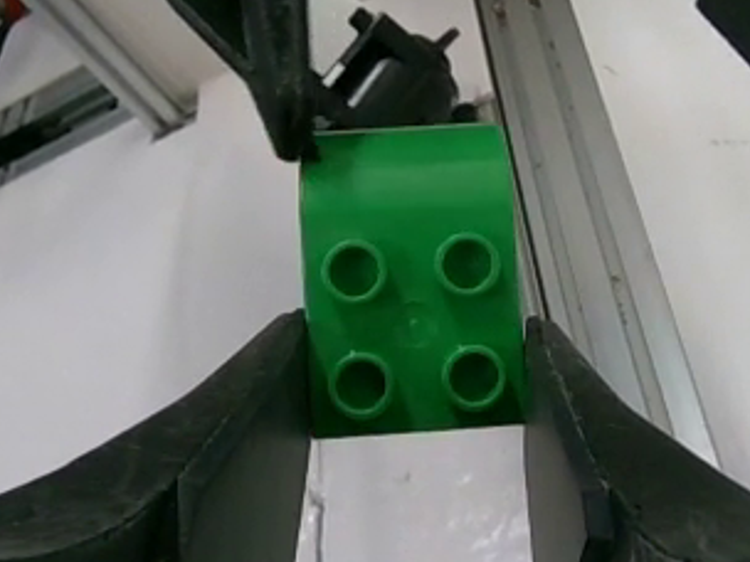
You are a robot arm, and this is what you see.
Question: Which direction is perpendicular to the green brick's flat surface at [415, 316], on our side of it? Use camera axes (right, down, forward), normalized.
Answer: (-0.04, 0.09, -1.00)

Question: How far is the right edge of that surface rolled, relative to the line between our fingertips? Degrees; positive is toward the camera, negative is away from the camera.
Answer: -3

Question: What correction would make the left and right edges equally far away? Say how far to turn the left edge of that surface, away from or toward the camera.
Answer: 0 degrees.

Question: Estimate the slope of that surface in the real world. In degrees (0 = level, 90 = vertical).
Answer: 51 degrees.

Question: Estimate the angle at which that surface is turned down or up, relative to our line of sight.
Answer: 7 degrees down.

